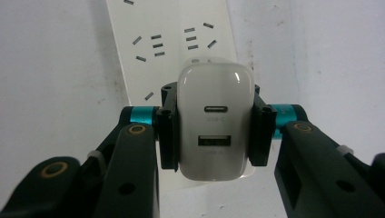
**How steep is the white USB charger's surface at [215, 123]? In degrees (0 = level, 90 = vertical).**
11°

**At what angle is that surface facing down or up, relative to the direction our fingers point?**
up by 3°

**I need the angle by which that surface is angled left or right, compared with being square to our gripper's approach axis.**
left by 1°

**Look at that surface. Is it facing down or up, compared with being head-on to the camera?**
down

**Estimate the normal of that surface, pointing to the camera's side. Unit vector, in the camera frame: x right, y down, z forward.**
[-0.01, 0.25, -0.97]

